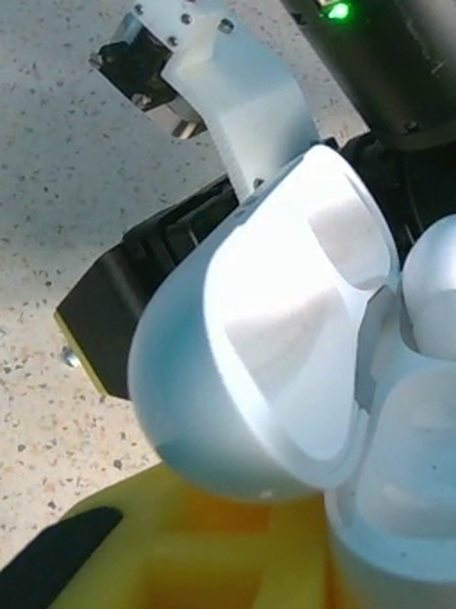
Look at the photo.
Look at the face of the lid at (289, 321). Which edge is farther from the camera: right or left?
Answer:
The right edge.
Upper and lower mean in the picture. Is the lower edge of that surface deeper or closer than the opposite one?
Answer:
Closer.
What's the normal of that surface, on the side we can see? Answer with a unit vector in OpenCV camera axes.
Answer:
x=0.73, y=-0.41, z=-0.55
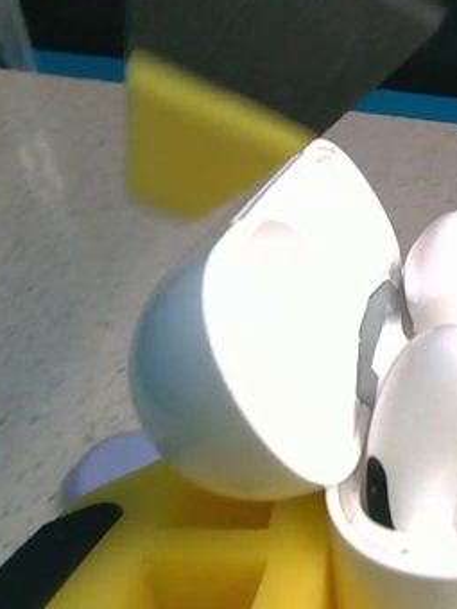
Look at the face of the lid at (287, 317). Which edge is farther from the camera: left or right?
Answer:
The right edge.
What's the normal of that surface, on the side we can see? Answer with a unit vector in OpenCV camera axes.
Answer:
x=0.67, y=-0.50, z=-0.55
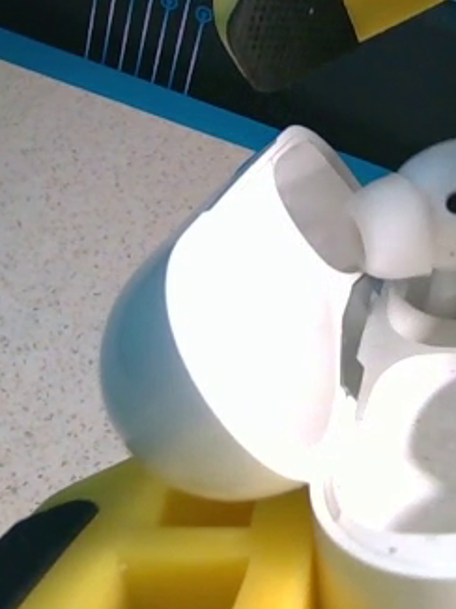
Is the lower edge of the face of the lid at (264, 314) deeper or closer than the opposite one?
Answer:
Closer.
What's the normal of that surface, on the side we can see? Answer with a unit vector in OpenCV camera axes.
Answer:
x=0.58, y=-0.39, z=-0.71
